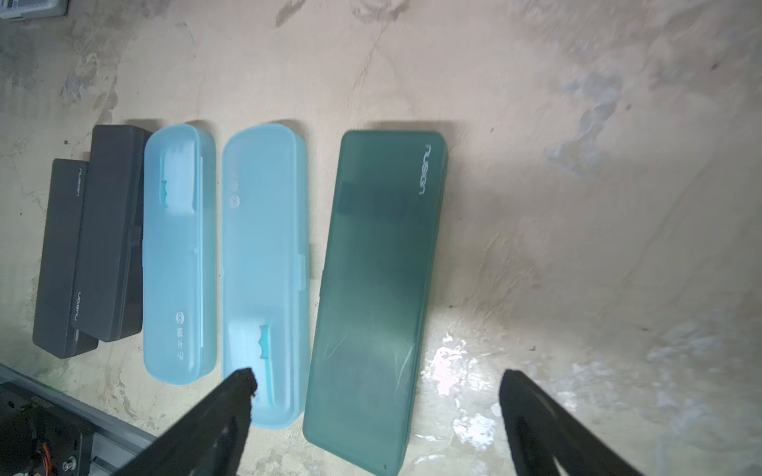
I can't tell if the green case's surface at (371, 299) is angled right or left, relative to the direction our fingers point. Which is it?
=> Left
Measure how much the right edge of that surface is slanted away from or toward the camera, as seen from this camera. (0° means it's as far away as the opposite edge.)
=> Toward by 21 deg
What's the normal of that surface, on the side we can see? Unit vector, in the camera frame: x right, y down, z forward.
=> (-0.31, -0.01, -0.95)
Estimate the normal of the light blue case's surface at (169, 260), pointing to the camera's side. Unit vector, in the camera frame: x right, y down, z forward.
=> (-0.31, -0.04, -0.95)
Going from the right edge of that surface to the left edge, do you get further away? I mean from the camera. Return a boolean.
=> True
